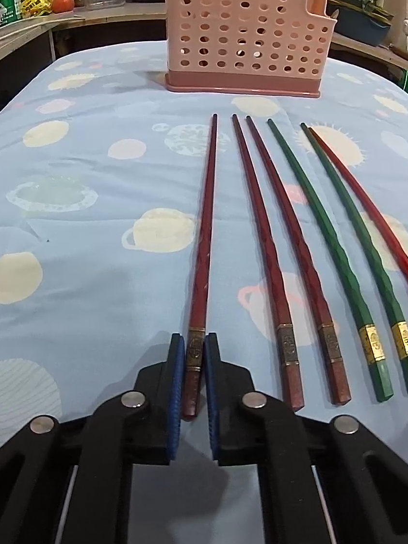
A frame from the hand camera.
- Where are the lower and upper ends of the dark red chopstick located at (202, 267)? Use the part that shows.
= (188, 419) and (214, 114)
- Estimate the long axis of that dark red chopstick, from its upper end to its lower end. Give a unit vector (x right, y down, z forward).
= (-0.07, 0.83, -0.55)
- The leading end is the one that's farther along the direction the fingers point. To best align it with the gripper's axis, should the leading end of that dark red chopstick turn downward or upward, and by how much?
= turn it 40° downward
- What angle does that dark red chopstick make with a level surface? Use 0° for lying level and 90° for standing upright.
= 0°
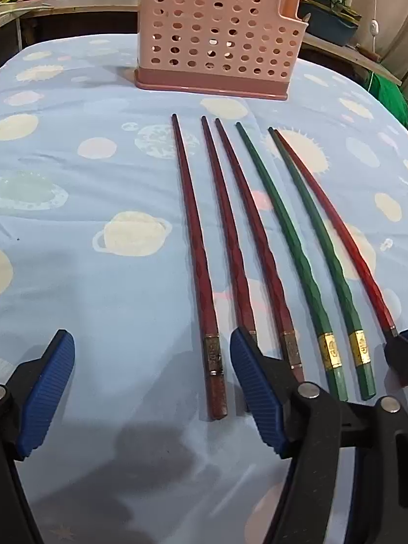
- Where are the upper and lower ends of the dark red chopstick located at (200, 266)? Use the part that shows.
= (173, 114) and (218, 419)
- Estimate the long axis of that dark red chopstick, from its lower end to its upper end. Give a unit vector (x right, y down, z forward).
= (-0.13, -0.86, 0.50)
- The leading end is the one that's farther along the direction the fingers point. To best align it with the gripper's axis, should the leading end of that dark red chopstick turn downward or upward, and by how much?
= turn it 40° downward
